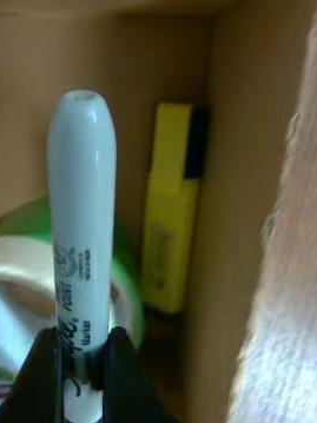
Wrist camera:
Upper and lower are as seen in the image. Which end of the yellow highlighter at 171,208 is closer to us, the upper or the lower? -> upper
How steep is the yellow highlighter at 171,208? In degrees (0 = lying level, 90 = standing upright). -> 1°
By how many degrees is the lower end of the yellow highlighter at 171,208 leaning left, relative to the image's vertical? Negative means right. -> 5
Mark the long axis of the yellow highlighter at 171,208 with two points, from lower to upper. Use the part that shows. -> 161,312 and 181,103
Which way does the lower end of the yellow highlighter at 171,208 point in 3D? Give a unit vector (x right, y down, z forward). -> (-0.07, 0.92, 0.38)
